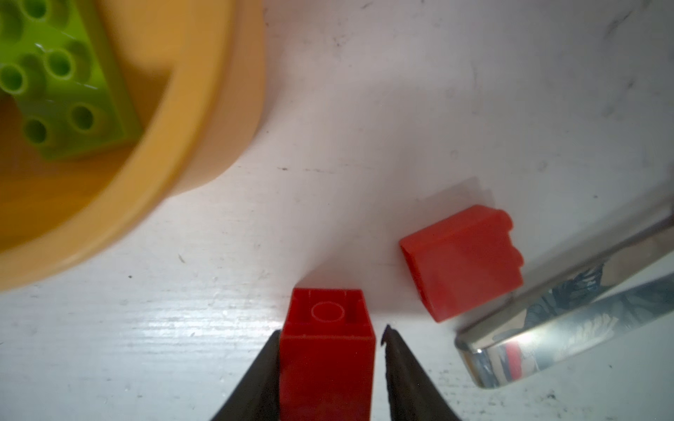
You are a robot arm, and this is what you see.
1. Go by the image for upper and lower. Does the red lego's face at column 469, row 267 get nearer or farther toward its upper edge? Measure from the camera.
Nearer.
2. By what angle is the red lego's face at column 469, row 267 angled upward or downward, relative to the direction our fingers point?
19° upward.
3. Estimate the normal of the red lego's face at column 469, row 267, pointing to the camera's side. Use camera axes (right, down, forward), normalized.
(0.01, 0.15, -0.99)
